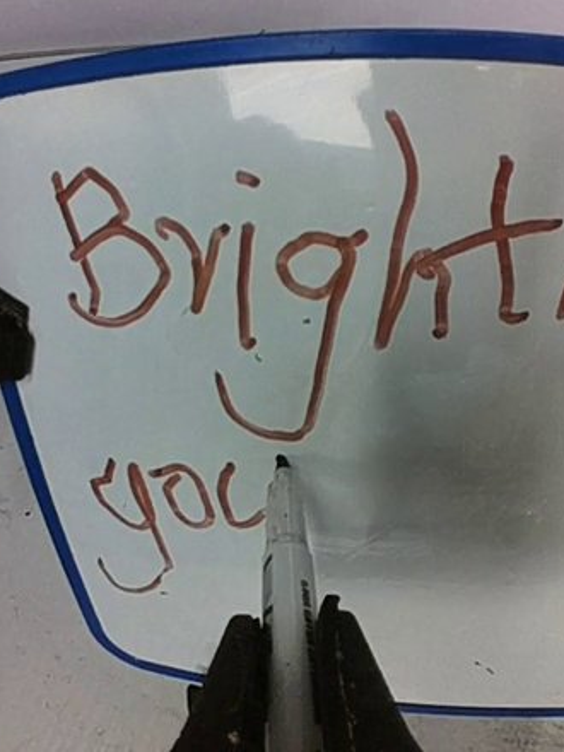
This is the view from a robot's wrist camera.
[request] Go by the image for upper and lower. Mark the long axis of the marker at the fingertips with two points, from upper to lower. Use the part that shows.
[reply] (285, 455) and (295, 751)
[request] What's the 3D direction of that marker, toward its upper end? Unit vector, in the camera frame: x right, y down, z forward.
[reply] x=-0.01, y=-0.33, z=0.95
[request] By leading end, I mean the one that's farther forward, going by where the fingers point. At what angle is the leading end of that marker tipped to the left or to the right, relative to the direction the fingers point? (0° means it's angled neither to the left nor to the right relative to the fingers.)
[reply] to the left by 1 deg
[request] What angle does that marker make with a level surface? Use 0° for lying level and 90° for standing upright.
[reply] 38 deg
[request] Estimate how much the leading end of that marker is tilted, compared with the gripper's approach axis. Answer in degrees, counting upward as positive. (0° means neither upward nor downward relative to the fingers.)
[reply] -11
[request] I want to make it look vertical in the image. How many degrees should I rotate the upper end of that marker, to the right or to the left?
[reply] turn it to the right by 2 deg
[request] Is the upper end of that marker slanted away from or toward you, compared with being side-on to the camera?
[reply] away from me
